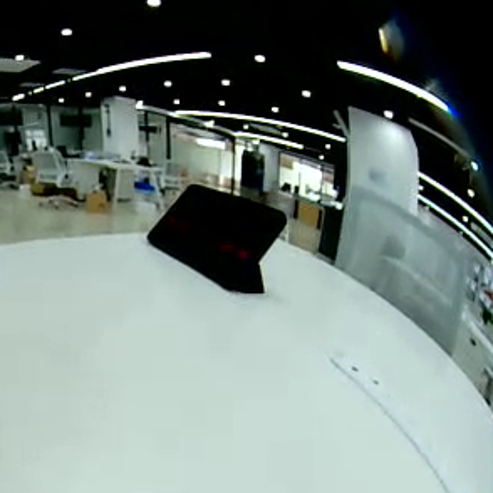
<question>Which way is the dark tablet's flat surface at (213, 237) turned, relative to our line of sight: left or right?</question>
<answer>Left</answer>
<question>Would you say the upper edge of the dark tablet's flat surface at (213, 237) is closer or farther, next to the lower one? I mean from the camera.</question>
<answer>Farther</answer>
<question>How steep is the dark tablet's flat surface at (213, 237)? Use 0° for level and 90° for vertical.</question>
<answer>46 degrees</answer>
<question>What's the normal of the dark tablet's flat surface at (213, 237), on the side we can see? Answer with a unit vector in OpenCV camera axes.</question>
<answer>[-0.32, -0.66, -0.68]</answer>
